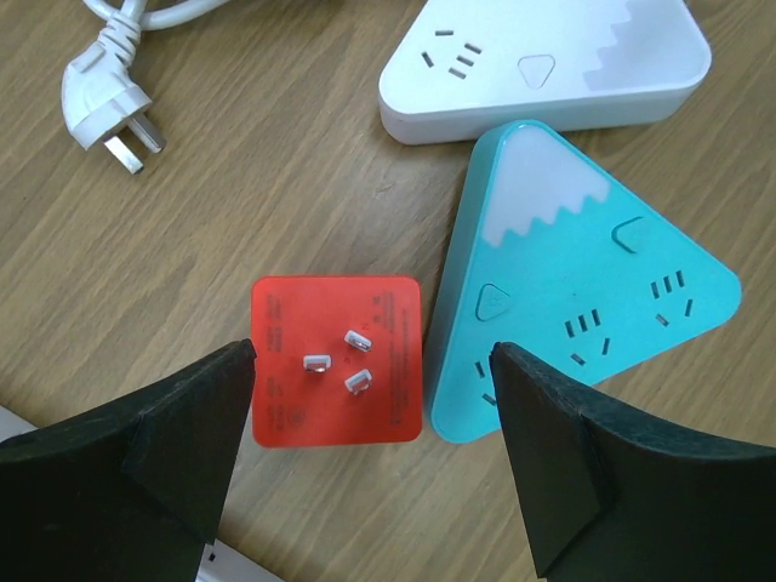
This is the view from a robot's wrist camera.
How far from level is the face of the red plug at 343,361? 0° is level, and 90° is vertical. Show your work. Normal (right, down, forward): [0.13, -0.01, -0.99]
Up: [0.07, -0.03, -1.00]
Result: 3 degrees
